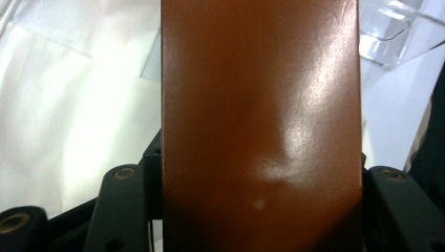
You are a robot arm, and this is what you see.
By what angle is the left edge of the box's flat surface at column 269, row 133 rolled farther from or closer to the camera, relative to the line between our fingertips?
Farther from the camera by 2°.

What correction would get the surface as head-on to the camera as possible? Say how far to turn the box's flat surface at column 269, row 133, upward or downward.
Turn it upward by 3°.

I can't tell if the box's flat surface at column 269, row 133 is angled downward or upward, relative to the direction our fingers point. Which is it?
Upward.

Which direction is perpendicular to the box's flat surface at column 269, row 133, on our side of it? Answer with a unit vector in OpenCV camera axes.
(-0.03, 0.01, -1.00)

